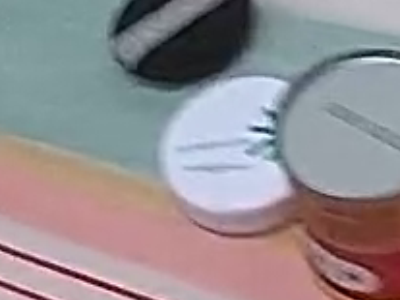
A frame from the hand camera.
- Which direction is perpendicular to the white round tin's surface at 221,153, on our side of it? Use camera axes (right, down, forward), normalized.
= [-0.26, -0.58, -0.77]
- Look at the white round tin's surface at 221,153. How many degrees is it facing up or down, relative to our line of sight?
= 36 degrees up
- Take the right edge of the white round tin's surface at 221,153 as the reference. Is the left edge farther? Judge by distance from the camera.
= yes
